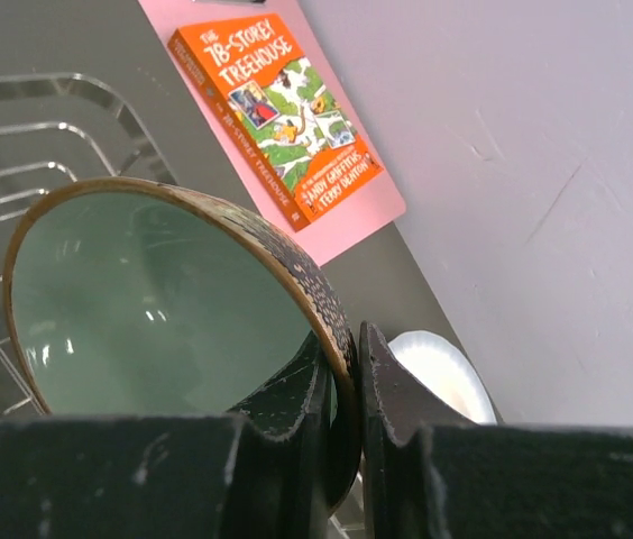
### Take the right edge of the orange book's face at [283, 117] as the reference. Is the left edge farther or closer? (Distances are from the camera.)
Closer.

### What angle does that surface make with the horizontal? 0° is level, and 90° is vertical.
3°.

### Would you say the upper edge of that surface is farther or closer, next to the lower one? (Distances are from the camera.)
Farther.

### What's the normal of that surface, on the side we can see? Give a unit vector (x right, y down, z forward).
x=0.58, y=-0.30, z=-0.76

